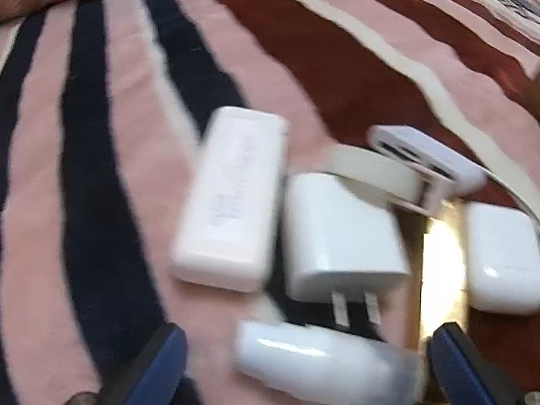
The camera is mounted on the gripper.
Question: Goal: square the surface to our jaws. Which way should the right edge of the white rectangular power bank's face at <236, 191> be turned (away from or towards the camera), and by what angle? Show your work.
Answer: Normal (right, down, forward): [0.09, -0.58, -0.81]
Line between the fingertips: [1.00, 0.00, -0.09]
Result: Turn it 9 degrees towards the camera

